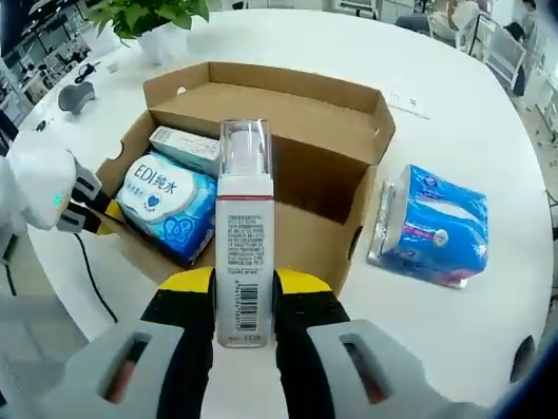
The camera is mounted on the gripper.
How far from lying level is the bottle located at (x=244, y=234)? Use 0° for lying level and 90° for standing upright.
24°
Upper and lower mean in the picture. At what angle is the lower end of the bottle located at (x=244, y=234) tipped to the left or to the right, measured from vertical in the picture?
1° to the left
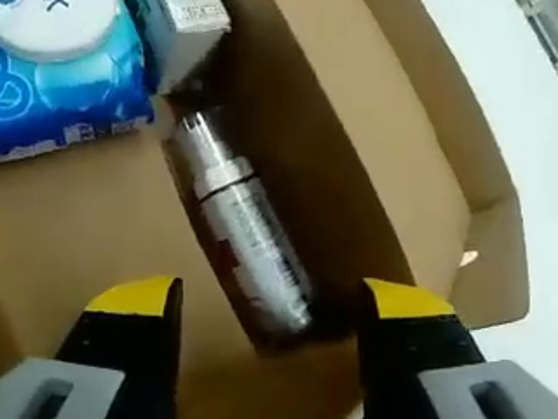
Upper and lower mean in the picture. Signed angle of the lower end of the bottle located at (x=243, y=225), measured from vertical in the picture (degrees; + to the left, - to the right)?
-26
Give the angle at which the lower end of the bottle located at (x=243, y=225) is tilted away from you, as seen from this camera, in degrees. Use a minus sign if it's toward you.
-1
